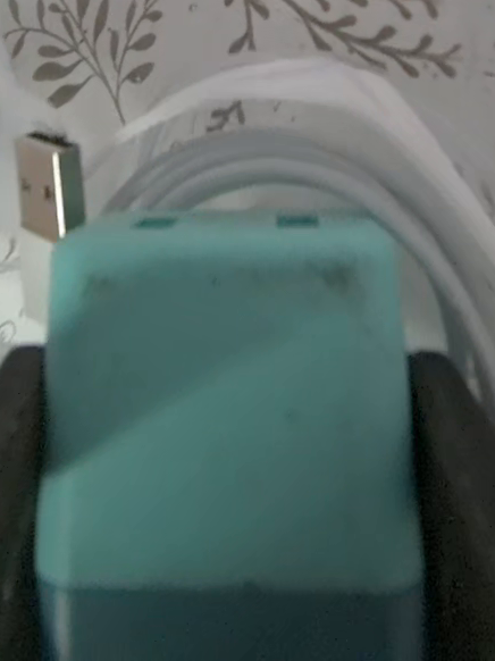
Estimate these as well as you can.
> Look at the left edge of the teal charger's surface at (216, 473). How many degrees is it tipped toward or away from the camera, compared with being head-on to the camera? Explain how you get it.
Normal (right, down, forward): (0.00, 0.24, -0.97)
Result: away by 2 degrees
